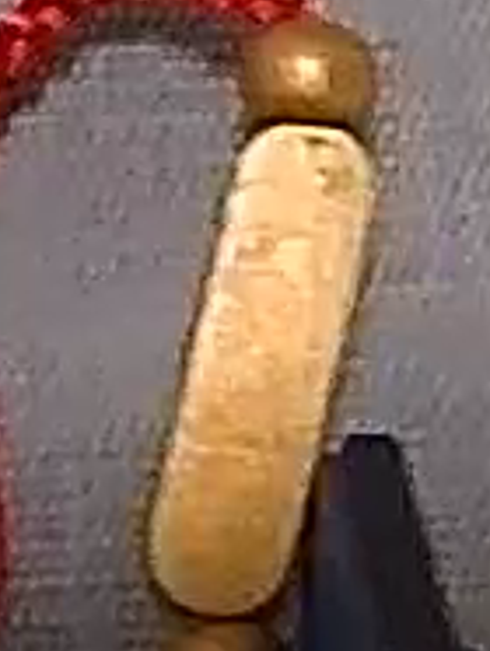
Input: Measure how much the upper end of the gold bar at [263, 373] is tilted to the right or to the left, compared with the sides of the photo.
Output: 13 degrees to the right.
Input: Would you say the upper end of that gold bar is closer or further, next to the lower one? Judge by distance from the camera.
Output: Further.
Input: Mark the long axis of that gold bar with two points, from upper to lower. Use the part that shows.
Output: [321, 124] and [203, 621]
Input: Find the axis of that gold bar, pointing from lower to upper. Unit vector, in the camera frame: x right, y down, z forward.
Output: (0.22, -0.92, 0.31)
